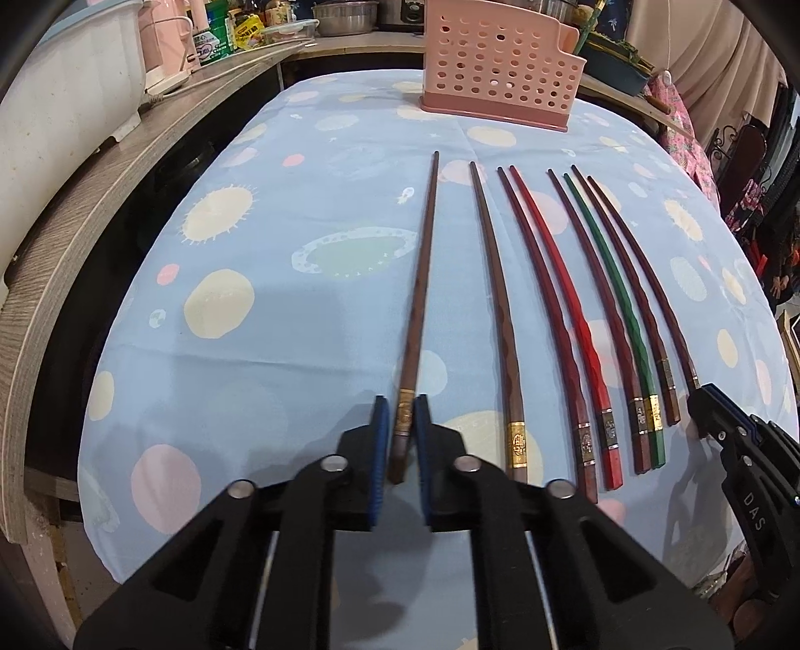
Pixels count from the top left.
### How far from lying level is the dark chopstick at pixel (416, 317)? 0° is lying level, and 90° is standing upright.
0 degrees

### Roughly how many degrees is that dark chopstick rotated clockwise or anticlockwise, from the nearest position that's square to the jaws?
clockwise by 11 degrees

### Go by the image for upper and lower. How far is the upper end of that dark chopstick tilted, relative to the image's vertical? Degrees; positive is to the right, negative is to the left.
7

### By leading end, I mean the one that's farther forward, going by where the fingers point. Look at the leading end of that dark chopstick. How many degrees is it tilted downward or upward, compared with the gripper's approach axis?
upward by 45 degrees

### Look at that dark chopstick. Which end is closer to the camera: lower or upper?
the lower end

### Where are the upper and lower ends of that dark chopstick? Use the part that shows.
(436, 151) and (393, 483)

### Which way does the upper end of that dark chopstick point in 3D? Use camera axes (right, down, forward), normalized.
(0.14, -0.86, 0.49)

